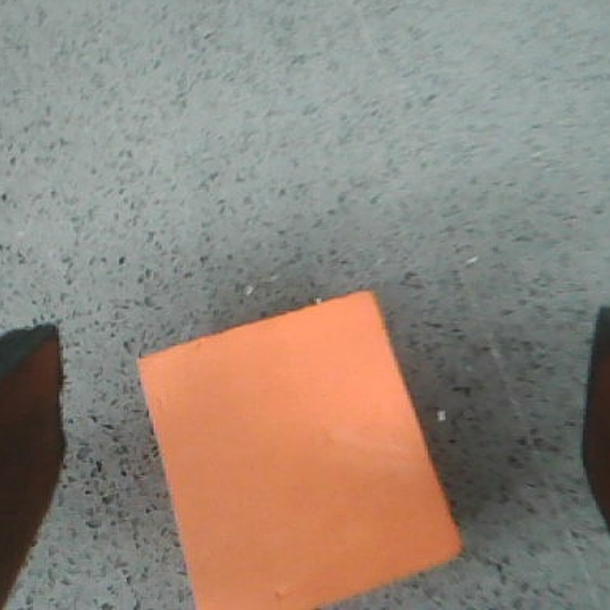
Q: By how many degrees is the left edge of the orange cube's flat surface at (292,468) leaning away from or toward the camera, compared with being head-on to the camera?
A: Toward the camera by 3°
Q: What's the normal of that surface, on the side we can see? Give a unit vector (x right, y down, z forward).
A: [0.06, -0.31, -0.95]
